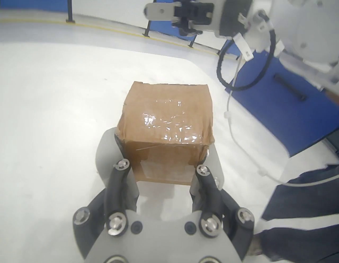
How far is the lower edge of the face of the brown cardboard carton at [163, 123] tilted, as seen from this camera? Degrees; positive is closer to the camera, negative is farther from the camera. 35
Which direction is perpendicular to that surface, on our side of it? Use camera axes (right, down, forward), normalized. [0.03, -0.52, -0.86]
